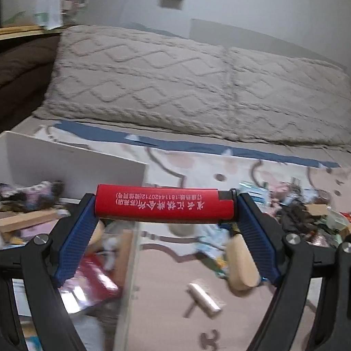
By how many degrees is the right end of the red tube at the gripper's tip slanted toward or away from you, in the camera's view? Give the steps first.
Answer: Ends: right (234,206); left (95,199)
Axis, left to right (right, down, forward): x=1.00, y=0.04, z=0.04
Result: 0°
